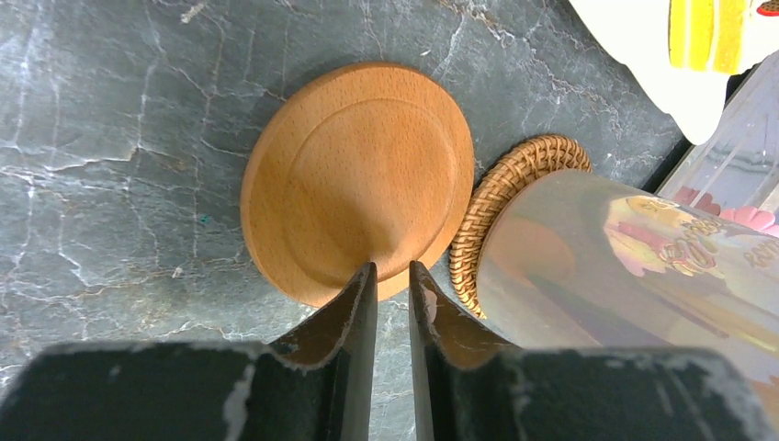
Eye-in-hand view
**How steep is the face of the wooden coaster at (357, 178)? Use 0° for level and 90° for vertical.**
1 degree

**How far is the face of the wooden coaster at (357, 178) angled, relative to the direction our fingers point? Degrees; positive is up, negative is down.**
24

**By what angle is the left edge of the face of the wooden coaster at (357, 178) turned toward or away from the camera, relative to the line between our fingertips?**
31 degrees toward the camera

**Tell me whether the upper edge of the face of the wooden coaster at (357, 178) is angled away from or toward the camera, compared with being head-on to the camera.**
toward the camera

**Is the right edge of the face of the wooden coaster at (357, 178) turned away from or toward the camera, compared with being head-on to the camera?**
away from the camera

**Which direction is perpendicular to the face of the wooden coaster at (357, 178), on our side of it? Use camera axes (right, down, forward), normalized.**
[0.50, 0.38, -0.78]

